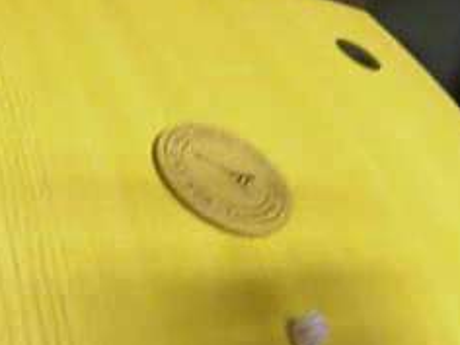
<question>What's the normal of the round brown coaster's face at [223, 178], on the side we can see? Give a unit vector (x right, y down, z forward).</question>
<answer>[0.49, -0.66, -0.57]</answer>
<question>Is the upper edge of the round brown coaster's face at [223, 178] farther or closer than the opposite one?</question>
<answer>Farther</answer>
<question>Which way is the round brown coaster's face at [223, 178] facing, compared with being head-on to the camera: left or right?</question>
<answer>Right</answer>
